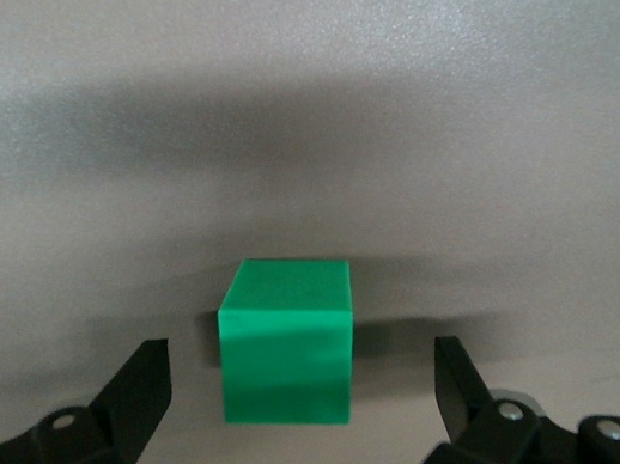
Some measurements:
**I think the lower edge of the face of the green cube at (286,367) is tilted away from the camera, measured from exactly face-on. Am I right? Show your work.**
Normal (right, down, forward): x=-0.07, y=0.30, z=-0.95
Result: yes

